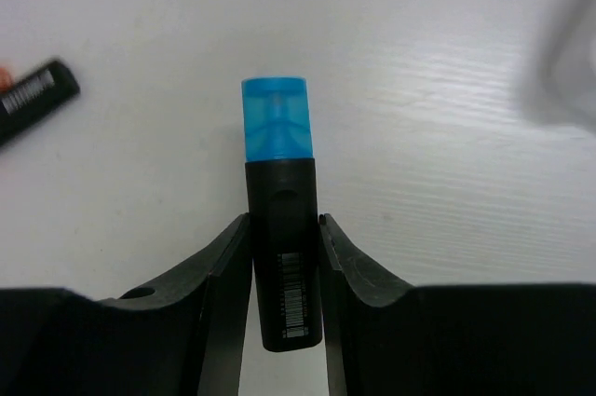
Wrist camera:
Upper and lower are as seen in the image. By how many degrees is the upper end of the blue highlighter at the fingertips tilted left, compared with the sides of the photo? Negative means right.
4
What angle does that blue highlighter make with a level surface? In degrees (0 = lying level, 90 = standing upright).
1°.
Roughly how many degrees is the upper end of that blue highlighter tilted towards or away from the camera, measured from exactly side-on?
Towards the camera by 4°.
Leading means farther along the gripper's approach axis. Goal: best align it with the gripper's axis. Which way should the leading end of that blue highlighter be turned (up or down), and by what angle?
Turn it down by 39°.
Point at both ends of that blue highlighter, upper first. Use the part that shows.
<272, 76> and <293, 350>
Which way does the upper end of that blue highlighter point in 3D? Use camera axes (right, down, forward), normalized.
(-0.08, -1.00, -0.04)
